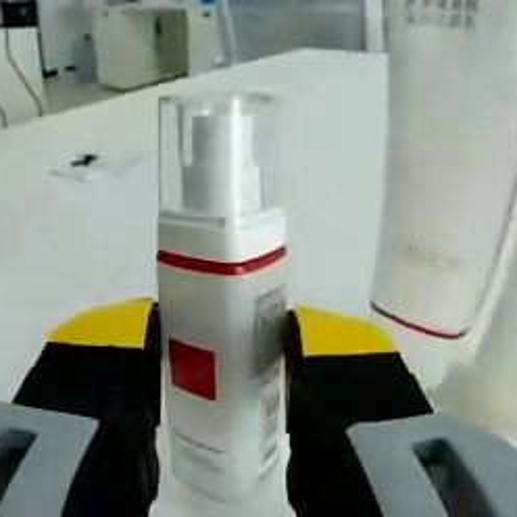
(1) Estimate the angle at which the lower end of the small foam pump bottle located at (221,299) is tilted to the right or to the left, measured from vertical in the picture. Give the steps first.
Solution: Ends: lower (229,499); upper (213,93)
Result: 2 degrees to the right
